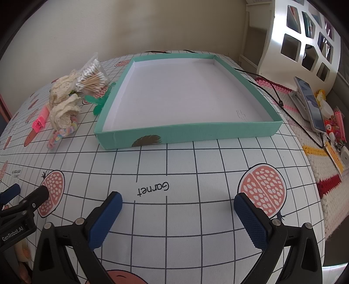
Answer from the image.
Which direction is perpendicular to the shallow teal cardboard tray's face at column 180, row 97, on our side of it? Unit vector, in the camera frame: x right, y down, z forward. x=-0.01, y=-0.62, z=-0.78
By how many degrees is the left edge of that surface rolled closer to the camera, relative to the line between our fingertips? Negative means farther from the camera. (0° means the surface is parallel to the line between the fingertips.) 0
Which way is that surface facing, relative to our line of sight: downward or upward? Up
